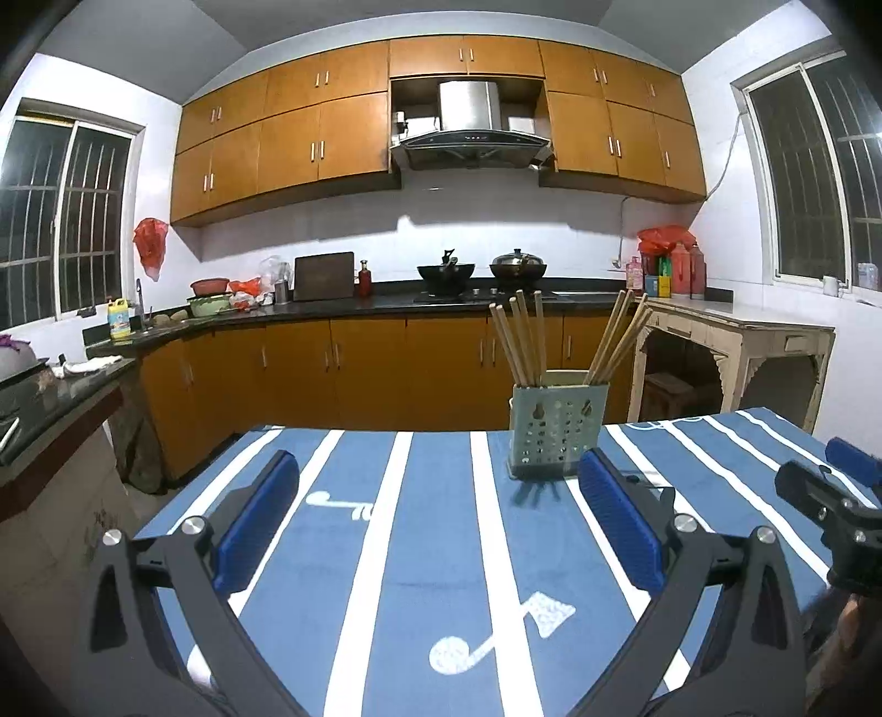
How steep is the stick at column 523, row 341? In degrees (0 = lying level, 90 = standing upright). 58 degrees.
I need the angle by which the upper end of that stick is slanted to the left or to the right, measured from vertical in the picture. Left by 12 degrees.
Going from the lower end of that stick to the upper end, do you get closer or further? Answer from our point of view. Closer.
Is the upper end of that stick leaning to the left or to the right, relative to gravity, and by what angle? Left by 12 degrees.
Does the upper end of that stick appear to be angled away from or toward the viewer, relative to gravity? Toward.
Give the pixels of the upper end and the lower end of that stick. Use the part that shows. column 513, row 296 and column 532, row 385
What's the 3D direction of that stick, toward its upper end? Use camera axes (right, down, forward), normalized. (-0.31, -0.71, -0.63)
